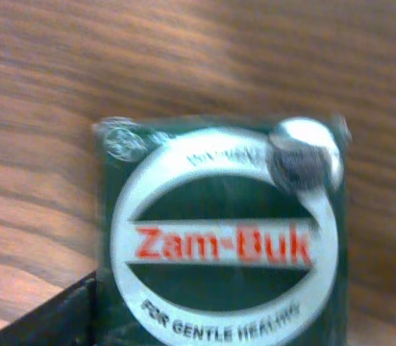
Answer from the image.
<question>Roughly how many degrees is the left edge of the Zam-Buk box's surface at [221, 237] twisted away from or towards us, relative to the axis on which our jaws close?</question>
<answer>1 degree away from us</answer>
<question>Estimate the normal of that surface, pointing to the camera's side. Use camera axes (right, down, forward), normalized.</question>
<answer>(-0.20, -0.04, -0.98)</answer>
